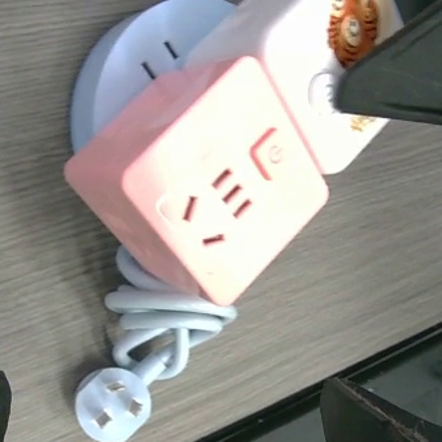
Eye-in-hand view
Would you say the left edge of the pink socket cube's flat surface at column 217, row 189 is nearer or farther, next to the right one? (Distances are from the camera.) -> Nearer.
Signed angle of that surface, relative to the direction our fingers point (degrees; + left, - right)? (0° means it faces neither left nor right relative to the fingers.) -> -30
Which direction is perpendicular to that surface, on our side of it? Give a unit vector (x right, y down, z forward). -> x=0.52, y=0.13, z=-0.85
